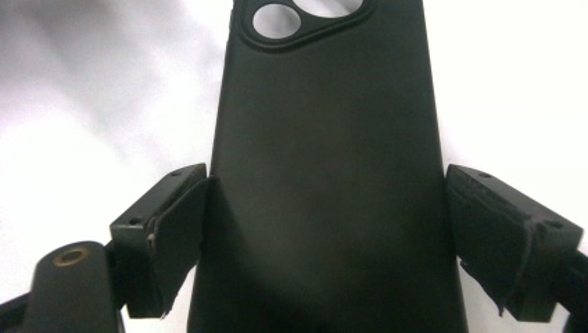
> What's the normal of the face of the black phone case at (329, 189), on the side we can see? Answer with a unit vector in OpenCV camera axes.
x=-0.05, y=-0.30, z=-0.95
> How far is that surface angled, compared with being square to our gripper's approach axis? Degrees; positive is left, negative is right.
4
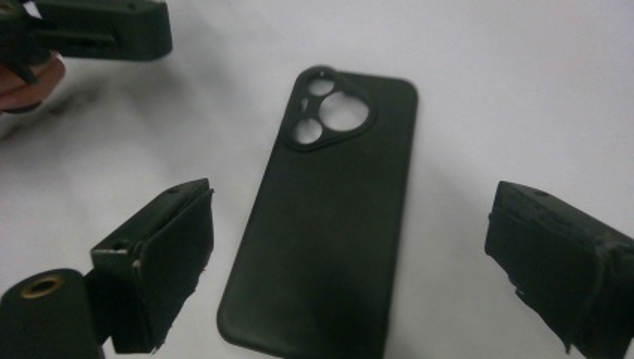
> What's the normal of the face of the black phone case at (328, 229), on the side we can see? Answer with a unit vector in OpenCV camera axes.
x=-0.09, y=-0.43, z=-0.90
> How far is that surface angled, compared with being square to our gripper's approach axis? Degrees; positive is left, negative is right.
8
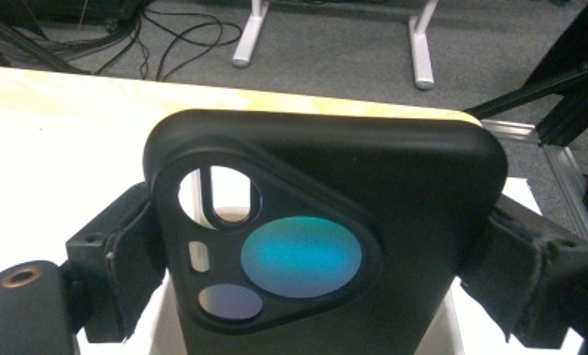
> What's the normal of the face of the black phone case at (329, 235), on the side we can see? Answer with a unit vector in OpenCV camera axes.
x=0.02, y=0.46, z=-0.89
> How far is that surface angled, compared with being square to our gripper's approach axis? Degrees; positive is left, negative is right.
3
